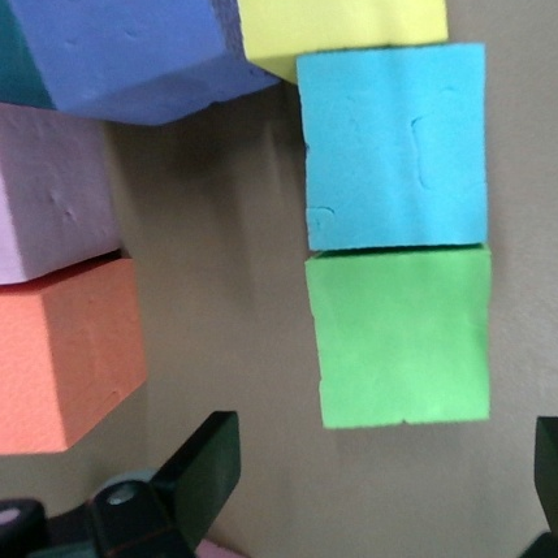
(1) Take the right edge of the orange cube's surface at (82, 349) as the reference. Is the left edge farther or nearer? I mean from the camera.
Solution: nearer
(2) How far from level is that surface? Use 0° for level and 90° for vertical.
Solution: 85 deg
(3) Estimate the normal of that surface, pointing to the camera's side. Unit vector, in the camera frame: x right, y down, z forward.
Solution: (0.97, -0.05, -0.23)
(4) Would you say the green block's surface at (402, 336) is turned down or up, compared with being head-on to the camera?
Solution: down
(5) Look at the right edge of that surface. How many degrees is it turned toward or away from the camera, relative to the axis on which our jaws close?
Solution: toward the camera by 2 deg
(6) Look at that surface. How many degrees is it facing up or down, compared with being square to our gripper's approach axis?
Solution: down by 5 deg
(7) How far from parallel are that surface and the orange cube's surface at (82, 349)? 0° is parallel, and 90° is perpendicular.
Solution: 86 deg
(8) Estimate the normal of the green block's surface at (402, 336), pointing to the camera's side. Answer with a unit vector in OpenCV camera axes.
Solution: (-0.29, 0.23, -0.93)
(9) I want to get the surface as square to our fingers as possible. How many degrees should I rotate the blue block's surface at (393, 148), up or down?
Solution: turn it up by 4 deg
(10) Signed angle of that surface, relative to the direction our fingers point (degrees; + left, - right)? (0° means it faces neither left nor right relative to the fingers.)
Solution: 1
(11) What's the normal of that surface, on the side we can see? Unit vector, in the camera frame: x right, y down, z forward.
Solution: (-0.29, 0.22, -0.93)
